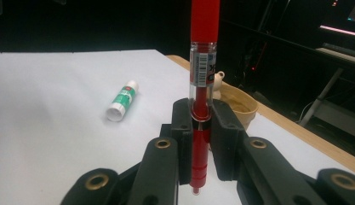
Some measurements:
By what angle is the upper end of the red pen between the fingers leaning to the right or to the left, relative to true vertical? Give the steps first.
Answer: Ends: upper <203, 0>; lower <199, 194>
Axis, lower to upper (right, down, forward): x=-0.04, y=-0.89, z=-0.45
Up: x=0.20, y=-0.83, z=-0.52
Result: 15° left
